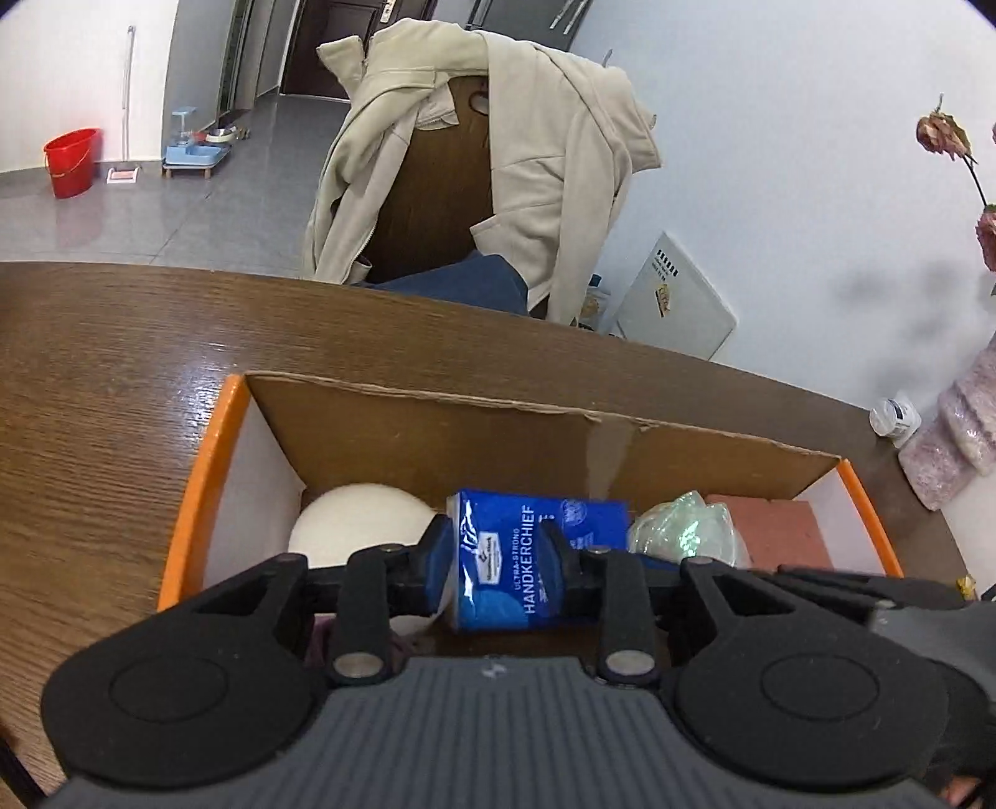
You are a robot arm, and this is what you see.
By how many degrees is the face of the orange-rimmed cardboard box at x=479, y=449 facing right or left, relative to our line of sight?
11 deg right
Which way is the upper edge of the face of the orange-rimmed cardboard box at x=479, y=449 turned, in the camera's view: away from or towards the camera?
towards the camera
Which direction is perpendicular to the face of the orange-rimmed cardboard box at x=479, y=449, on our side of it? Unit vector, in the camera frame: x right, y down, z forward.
(0.15, 0.68, -0.72)
